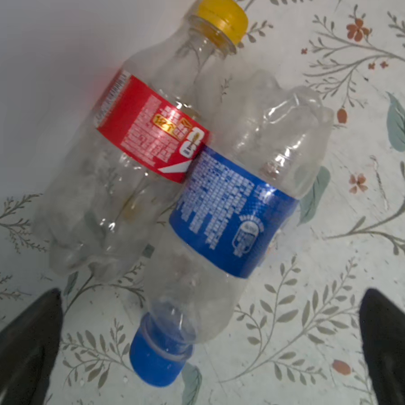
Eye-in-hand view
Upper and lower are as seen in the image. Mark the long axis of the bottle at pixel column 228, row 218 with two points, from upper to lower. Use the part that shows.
column 303, row 85 and column 139, row 376

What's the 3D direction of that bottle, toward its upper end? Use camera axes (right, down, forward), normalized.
x=0.50, y=-0.83, z=-0.26

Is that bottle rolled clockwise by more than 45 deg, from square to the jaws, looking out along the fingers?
No.

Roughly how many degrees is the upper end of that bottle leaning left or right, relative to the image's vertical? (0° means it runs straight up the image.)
29 deg right.

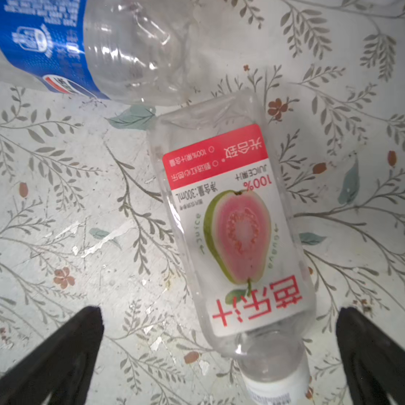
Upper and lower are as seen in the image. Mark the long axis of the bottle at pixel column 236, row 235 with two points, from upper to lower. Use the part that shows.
column 193, row 103 and column 290, row 403

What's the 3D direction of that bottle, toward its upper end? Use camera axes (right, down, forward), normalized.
x=-0.33, y=-0.94, z=-0.10

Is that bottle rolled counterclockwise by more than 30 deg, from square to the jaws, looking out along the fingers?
No.

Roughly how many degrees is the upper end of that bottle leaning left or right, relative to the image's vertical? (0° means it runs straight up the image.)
18 deg left.

